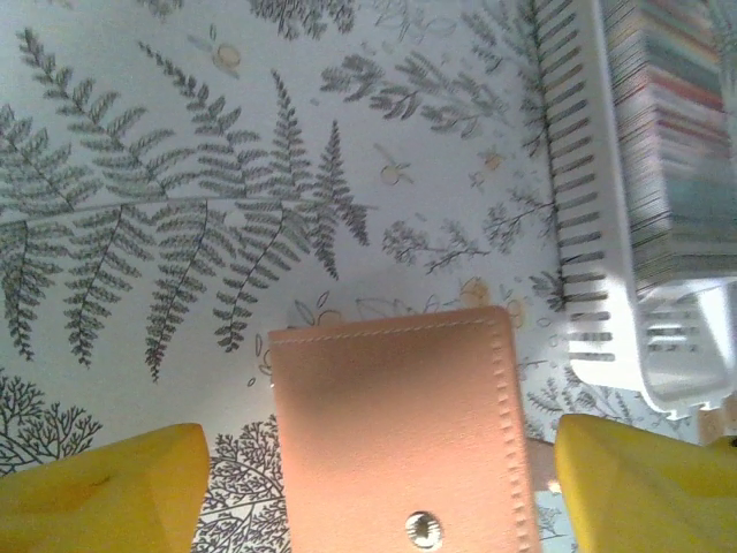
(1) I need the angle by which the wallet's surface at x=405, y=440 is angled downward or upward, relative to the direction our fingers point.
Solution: 27° upward
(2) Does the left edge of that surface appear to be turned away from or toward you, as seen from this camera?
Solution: away from me
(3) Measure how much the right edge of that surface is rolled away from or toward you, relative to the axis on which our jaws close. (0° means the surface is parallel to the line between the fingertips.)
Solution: 12° toward me
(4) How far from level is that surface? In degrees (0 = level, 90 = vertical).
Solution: 45°
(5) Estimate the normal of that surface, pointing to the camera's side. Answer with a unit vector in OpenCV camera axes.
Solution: x=-0.22, y=-0.02, z=-0.97
